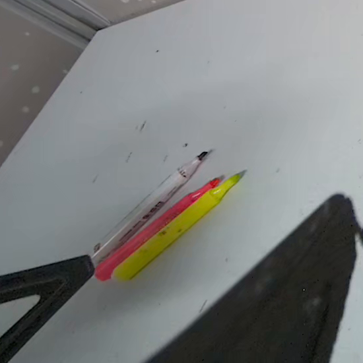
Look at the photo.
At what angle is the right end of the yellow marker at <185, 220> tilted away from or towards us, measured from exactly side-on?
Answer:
29 degrees towards.
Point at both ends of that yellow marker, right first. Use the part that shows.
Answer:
<244, 171> and <115, 279>
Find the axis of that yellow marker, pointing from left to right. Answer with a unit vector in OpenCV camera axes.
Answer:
[0.67, -0.58, -0.46]
